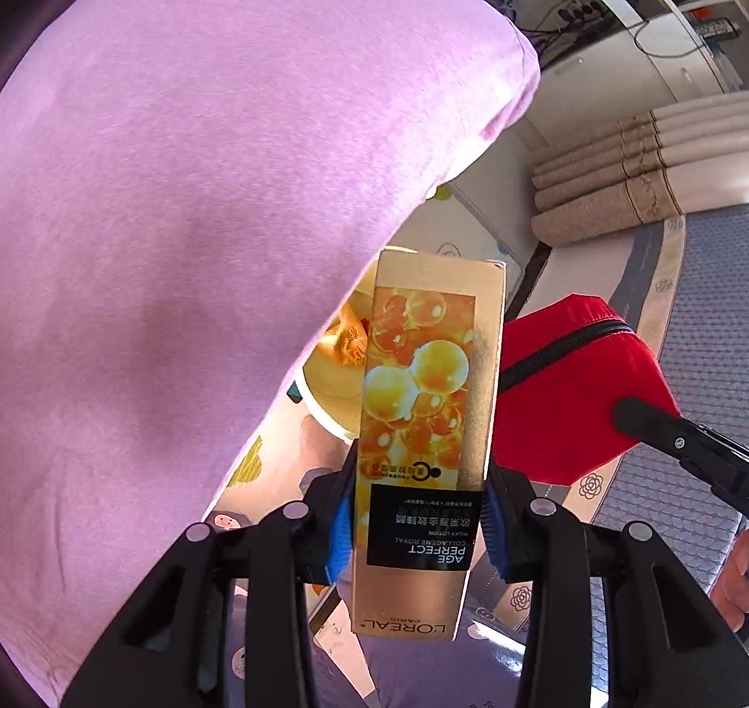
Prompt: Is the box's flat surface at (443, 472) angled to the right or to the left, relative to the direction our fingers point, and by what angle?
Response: 0 degrees

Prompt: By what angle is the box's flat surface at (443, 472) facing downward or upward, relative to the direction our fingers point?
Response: upward by 21 degrees

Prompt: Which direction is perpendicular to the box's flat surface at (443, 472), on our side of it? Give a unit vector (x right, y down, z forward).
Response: [-0.12, -0.13, -0.98]

